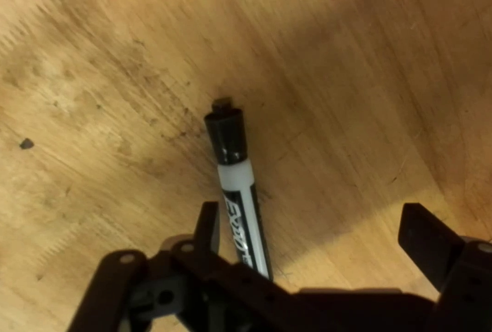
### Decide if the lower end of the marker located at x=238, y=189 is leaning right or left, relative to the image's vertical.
Right

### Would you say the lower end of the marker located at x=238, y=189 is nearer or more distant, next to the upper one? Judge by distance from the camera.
More distant

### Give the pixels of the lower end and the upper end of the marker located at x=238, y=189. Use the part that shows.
x=258, y=283 and x=219, y=99

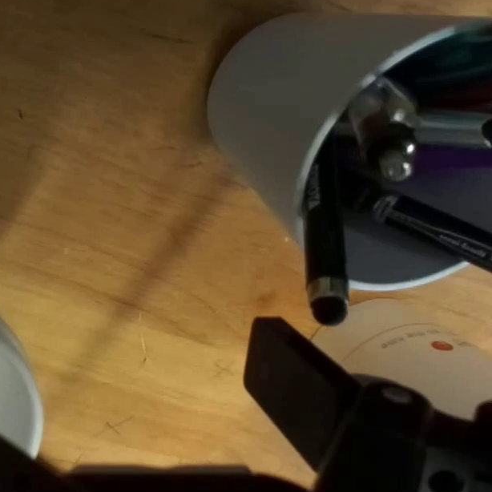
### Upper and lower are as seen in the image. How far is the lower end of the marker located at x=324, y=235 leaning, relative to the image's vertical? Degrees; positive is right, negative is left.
3

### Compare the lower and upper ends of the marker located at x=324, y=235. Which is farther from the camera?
Upper

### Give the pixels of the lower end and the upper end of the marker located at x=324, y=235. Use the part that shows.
x=328, y=325 and x=320, y=144

